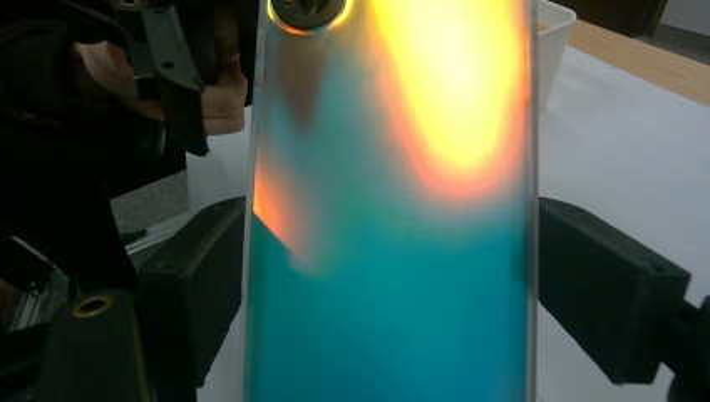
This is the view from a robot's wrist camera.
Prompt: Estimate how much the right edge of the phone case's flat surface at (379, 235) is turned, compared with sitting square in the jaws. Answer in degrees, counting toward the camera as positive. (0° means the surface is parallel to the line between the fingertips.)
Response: 1

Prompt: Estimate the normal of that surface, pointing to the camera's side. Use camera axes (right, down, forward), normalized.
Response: x=-0.02, y=-0.03, z=-1.00

